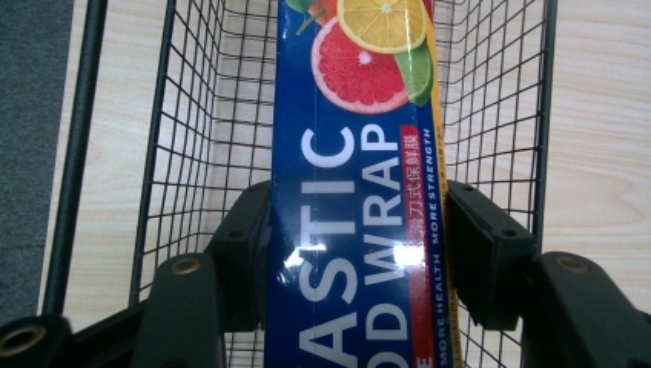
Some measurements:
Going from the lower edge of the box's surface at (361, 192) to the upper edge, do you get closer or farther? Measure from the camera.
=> Farther
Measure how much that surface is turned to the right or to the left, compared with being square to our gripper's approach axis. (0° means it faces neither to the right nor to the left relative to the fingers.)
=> Right by 3°
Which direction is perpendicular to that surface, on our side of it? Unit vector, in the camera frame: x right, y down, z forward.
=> x=0.05, y=-0.23, z=-0.97
